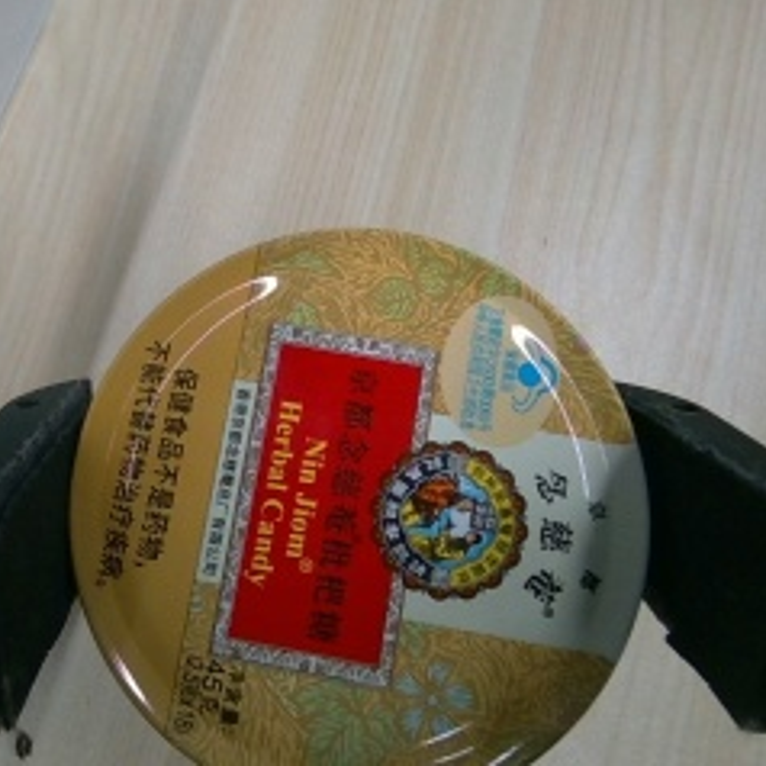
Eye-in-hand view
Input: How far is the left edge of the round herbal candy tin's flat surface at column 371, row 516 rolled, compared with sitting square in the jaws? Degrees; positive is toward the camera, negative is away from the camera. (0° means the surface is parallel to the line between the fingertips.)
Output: -3
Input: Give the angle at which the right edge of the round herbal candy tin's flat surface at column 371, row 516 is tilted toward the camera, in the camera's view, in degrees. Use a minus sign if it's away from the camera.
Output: -4
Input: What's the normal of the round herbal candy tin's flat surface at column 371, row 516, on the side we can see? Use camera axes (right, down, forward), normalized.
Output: x=0.09, y=-0.13, z=-0.99
